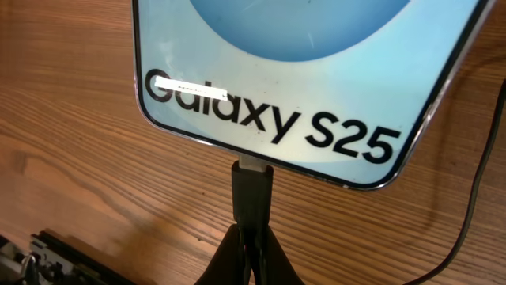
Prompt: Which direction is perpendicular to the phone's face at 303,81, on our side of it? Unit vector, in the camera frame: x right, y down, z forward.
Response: (-0.31, 0.34, -0.89)

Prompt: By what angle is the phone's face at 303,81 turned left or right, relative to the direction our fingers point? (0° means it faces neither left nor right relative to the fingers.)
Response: 18° left.

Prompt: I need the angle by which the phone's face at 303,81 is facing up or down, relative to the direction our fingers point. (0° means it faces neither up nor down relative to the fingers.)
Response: 3° up.

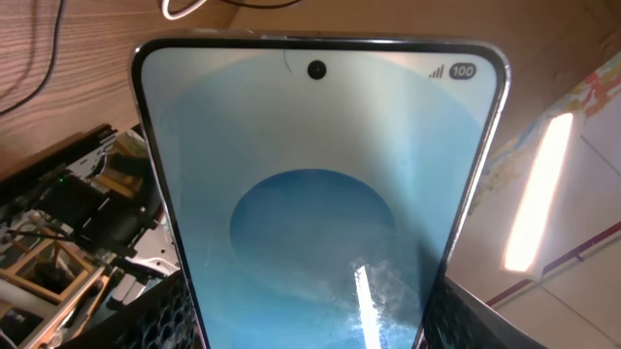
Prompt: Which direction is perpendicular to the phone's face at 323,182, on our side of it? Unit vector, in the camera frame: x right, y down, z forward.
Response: (-0.05, 0.46, -0.89)

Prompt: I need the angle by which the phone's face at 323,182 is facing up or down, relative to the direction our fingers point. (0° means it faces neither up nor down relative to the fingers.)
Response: 2° down.

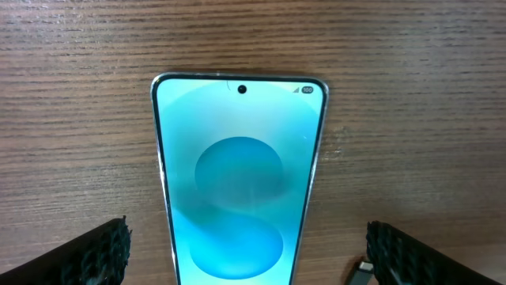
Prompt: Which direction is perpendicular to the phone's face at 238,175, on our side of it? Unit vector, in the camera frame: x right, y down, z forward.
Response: (0.08, 0.44, -0.89)

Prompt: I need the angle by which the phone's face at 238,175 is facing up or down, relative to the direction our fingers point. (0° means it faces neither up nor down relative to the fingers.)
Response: 0°.

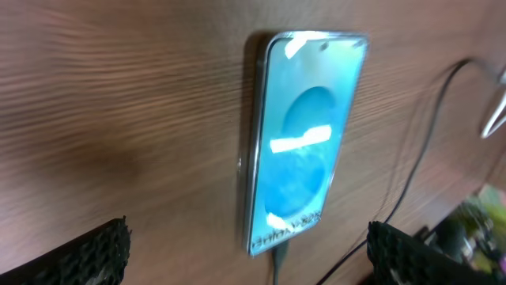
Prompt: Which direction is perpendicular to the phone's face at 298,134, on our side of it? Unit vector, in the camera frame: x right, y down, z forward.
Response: (0.52, 0.44, -0.73)

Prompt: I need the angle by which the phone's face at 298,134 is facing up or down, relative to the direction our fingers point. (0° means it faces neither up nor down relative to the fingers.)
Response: 5° down.

